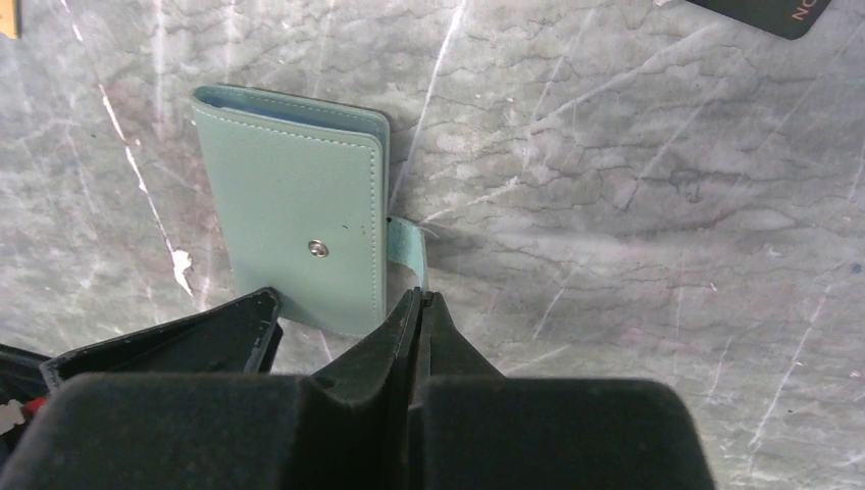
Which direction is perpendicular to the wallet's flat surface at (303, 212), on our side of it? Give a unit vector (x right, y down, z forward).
(-0.29, 0.57, -0.77)
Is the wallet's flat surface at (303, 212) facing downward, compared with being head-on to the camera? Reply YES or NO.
YES
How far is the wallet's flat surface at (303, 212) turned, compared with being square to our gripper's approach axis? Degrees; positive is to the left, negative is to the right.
16
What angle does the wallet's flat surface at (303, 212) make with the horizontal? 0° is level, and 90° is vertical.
2°
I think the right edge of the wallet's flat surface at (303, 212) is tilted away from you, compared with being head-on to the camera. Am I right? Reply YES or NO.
NO
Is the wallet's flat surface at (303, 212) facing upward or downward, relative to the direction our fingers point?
Up
